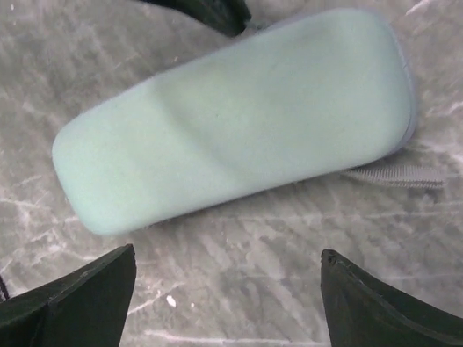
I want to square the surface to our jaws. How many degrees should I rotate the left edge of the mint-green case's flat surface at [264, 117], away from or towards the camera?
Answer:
turn it 10° towards the camera
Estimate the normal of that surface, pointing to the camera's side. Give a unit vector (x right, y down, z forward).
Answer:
x=-0.21, y=0.28, z=-0.94
